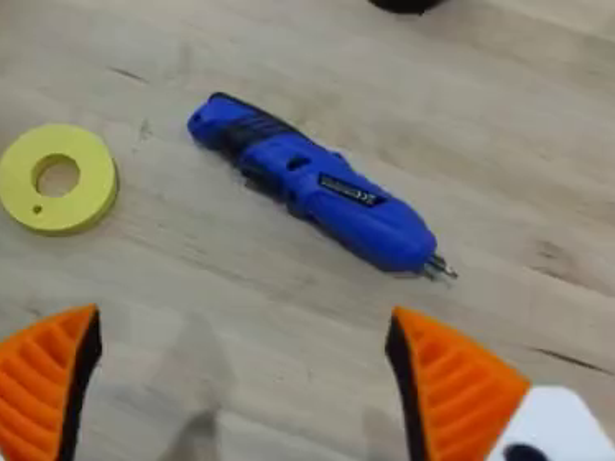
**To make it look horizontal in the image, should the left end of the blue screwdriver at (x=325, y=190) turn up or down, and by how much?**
turn it 35° down

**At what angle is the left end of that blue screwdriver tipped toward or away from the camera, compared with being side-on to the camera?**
12° away

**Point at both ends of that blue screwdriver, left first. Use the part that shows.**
(x=200, y=102) and (x=453, y=281)

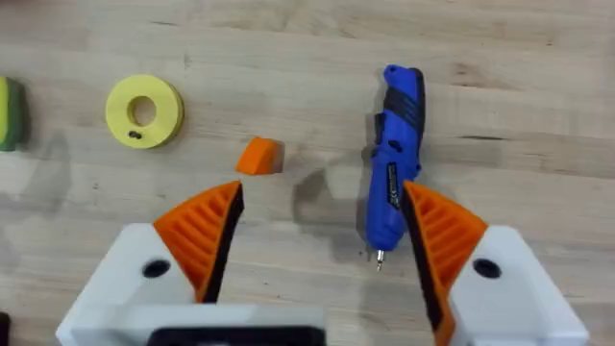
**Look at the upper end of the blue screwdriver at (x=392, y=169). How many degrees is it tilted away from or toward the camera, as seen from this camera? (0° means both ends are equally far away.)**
4° away

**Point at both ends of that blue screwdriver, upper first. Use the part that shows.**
(x=409, y=66) and (x=375, y=270)

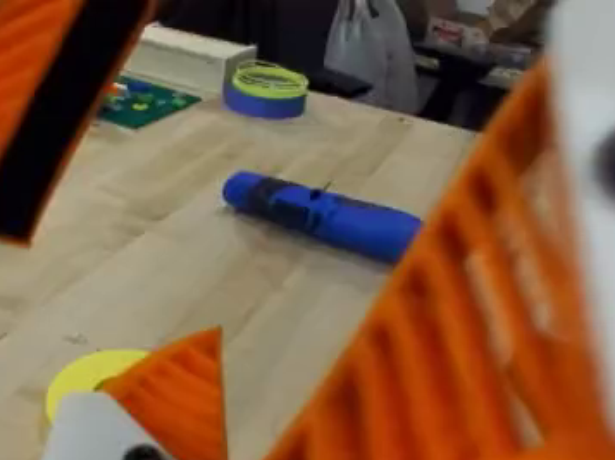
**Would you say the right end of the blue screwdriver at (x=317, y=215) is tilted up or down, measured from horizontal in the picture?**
down

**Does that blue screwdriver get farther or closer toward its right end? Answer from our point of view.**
closer

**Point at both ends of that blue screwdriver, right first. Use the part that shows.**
(x=413, y=245) and (x=223, y=185)

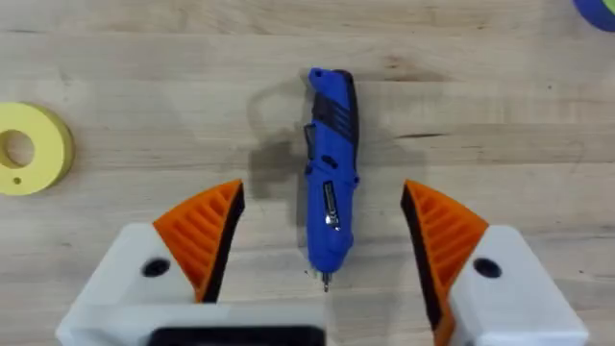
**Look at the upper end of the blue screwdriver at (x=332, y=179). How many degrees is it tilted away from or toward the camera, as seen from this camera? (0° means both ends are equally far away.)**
7° toward

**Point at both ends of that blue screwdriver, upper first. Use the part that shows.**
(x=335, y=68) and (x=328, y=291)

